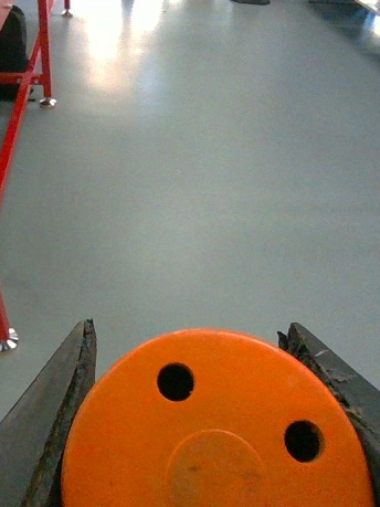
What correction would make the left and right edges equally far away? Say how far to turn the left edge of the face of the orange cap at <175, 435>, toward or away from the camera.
turn it away from the camera by 1°

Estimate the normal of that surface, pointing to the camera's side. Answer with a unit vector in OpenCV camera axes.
[0.04, -0.39, -0.92]

